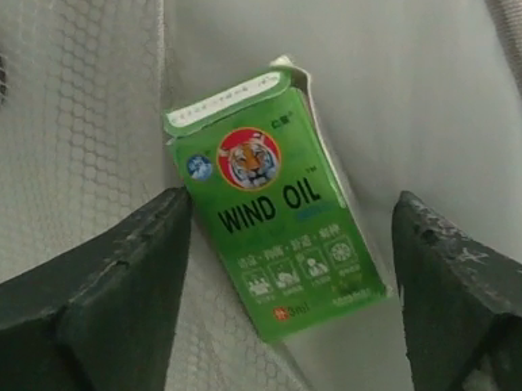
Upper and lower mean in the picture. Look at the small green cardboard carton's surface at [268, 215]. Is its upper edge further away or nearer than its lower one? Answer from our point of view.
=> nearer
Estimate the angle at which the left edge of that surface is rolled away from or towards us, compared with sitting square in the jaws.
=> 5 degrees away from us
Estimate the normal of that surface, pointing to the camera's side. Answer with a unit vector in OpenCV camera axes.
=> [-0.13, 0.38, -0.92]
